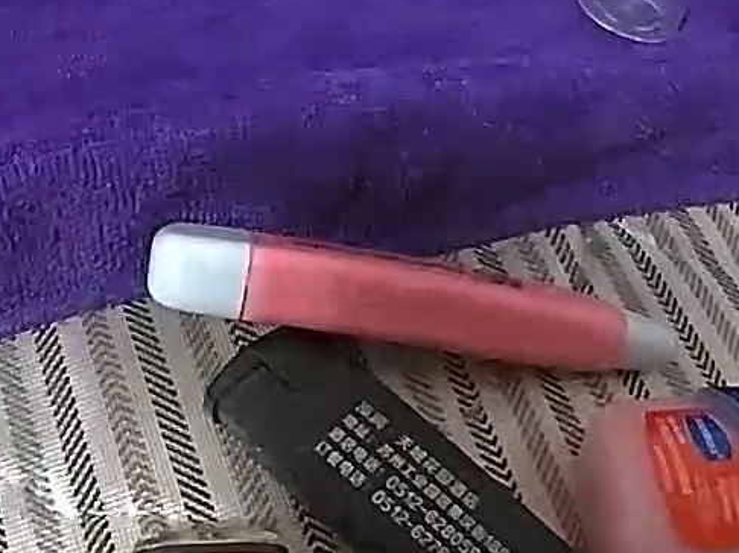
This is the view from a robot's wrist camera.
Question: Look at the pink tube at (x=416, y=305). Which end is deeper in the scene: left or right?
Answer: right

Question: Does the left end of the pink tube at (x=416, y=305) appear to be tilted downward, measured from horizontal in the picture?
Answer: no

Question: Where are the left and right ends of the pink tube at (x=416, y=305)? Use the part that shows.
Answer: (x=147, y=263) and (x=681, y=359)

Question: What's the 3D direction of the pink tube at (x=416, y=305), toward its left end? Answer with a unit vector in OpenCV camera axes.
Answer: x=-0.95, y=-0.16, z=-0.28

